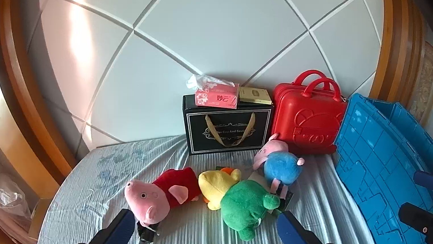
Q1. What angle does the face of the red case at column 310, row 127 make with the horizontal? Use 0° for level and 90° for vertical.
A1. 87 deg

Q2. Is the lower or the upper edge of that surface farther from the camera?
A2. the lower edge

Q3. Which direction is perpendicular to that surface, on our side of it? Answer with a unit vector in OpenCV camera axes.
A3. [0.03, 0.51, -0.86]

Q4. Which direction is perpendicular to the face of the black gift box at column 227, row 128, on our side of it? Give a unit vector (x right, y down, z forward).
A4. [0.12, 0.55, -0.83]

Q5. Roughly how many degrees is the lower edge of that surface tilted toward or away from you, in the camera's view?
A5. 36 deg away from me

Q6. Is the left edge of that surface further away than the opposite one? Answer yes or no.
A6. no

